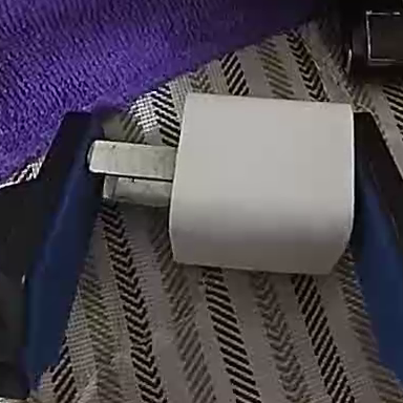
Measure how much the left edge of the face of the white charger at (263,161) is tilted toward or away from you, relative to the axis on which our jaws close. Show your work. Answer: Normal (right, down, forward): [-0.03, -0.24, -0.97]
Line between the fingertips: [1.00, 0.01, -0.01]
Result: Away by 1°
